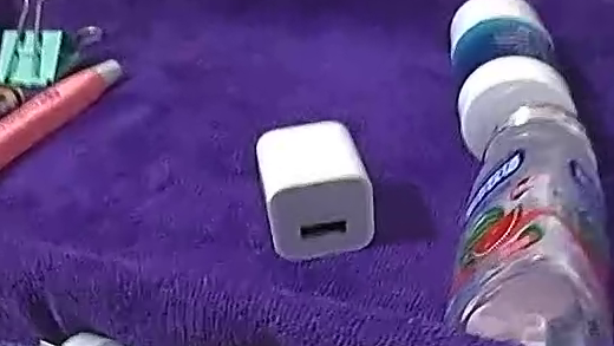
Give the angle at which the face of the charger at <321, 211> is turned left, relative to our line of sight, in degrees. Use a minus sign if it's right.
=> -12
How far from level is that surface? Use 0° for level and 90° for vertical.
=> 88°
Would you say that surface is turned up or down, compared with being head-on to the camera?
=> down
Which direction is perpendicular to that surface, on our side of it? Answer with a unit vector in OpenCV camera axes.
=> [0.15, 0.52, -0.84]
